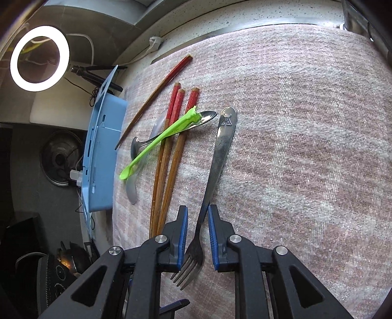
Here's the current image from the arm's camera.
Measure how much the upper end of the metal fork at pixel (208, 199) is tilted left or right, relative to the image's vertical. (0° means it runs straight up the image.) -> right by 14 degrees
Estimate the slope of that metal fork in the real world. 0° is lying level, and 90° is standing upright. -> 0 degrees
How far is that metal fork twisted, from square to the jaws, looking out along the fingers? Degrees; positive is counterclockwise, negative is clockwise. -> -13
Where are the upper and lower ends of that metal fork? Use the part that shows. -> (229, 106) and (182, 290)
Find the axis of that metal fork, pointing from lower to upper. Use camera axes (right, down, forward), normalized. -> [0.22, -0.97, -0.05]
